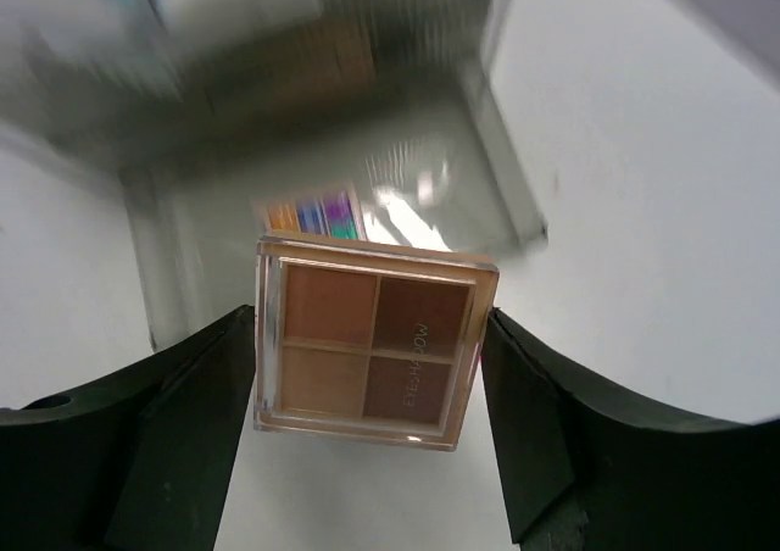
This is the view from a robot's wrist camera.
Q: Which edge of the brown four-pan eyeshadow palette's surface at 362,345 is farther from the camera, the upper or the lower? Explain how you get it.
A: Normal (right, down, forward): [0.02, 0.39, -0.92]
Result: The lower edge
